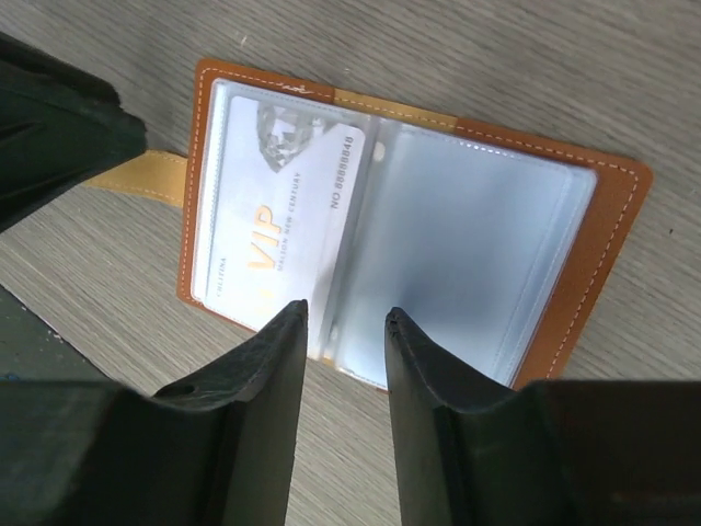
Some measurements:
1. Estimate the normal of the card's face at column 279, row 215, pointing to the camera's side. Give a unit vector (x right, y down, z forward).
[-0.41, 0.25, -0.88]
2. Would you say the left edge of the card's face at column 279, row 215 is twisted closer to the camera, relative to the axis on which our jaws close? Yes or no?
No.
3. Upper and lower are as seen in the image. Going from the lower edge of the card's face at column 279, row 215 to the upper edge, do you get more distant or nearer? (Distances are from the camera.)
Nearer.
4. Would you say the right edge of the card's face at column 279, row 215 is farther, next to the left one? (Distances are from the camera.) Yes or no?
No.
